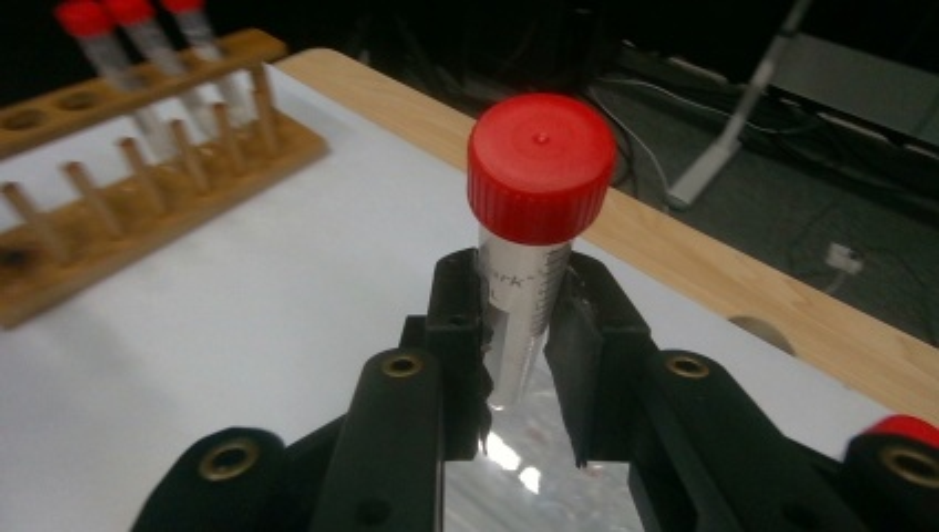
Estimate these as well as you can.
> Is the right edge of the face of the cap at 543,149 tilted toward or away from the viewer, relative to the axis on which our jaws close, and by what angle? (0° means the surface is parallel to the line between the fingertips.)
4 degrees toward the viewer.
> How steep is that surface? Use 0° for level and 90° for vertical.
12 degrees.
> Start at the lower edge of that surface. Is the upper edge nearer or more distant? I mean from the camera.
More distant.
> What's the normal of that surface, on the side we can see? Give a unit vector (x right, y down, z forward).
(-0.06, -0.52, -0.85)
